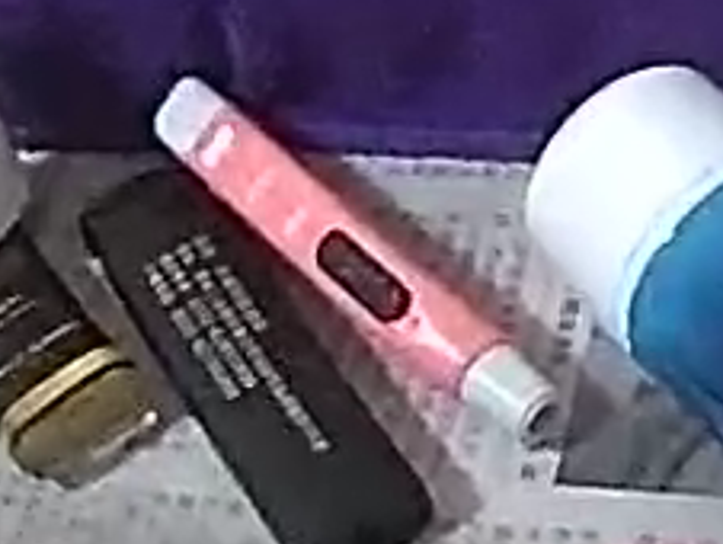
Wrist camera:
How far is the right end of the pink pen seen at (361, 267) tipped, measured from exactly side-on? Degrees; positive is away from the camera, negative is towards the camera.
-36
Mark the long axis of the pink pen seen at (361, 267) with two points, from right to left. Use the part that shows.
(561, 434) and (163, 98)
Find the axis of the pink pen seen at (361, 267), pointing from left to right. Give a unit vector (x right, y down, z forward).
[0.63, 0.52, -0.57]
